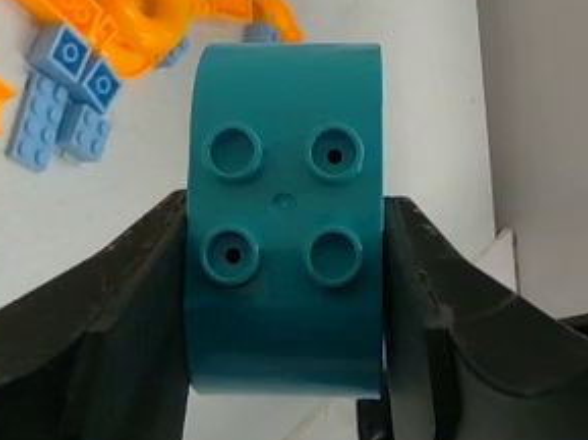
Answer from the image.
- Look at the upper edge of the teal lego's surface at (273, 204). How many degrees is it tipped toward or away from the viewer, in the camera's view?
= Away by 4 deg.
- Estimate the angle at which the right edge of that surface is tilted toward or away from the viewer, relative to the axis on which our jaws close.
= Toward by 1 deg.
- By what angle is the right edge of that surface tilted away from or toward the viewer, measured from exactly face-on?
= Toward by 6 deg.
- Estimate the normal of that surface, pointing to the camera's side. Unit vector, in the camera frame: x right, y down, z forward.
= [-0.08, -0.05, -1.00]
